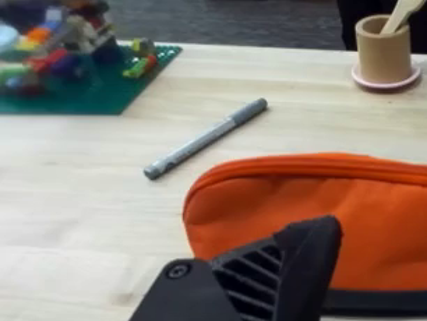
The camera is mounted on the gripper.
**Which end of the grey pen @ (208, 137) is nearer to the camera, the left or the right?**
left

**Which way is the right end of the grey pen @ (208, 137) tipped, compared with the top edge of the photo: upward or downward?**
up

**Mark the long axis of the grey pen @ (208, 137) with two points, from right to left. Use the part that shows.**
(266, 101) and (147, 176)

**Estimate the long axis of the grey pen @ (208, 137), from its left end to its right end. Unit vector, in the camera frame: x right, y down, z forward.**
(0.72, -0.54, 0.43)

